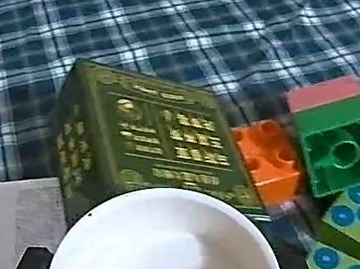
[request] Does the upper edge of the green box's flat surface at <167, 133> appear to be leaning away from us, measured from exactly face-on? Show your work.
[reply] Normal (right, down, forward): [0.52, -0.64, -0.57]
Result: yep
